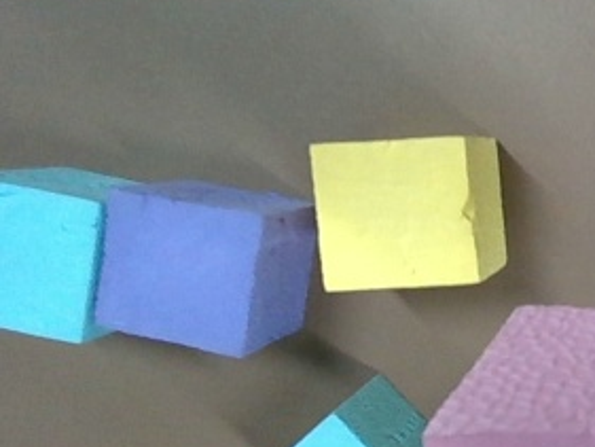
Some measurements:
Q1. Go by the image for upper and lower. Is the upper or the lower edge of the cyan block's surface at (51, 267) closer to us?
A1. upper

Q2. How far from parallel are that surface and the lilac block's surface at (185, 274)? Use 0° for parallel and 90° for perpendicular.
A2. 0 degrees

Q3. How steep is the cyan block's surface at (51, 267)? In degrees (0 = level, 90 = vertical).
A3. 1 degree

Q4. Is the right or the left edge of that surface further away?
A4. left

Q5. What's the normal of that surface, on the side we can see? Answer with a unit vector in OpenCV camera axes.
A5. (-0.40, 0.09, -0.91)

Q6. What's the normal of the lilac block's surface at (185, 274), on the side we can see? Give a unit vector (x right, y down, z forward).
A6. (-0.40, 0.09, -0.91)

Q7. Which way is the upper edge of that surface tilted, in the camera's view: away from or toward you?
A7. toward

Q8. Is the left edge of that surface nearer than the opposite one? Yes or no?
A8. no

